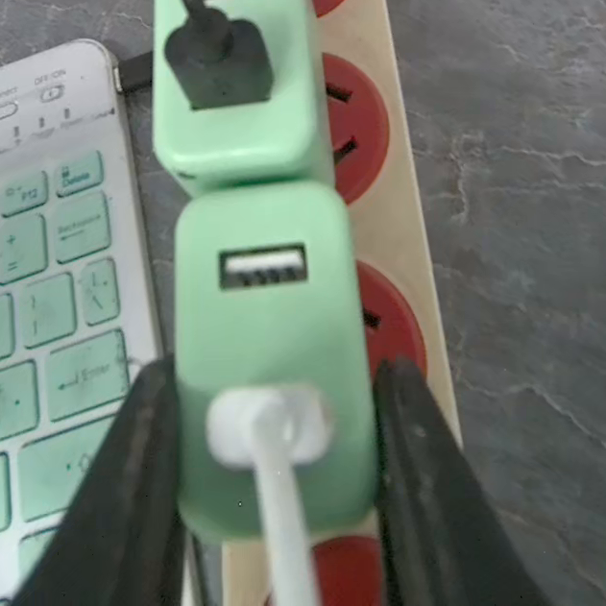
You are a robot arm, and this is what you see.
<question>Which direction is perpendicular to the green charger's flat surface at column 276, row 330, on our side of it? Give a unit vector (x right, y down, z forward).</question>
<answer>x=-0.05, y=-0.12, z=-0.99</answer>
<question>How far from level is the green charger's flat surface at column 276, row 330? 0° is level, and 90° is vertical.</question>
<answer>5°</answer>
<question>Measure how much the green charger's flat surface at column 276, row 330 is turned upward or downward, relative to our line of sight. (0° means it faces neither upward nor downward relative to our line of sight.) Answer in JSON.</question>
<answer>{"direction": "up", "degrees": 5}</answer>
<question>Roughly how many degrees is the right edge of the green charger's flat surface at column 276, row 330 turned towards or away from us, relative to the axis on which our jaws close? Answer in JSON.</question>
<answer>{"direction": "towards", "degrees": 5}</answer>
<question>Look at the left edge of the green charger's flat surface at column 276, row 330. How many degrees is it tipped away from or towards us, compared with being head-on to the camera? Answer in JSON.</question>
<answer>{"direction": "away", "degrees": 5}</answer>
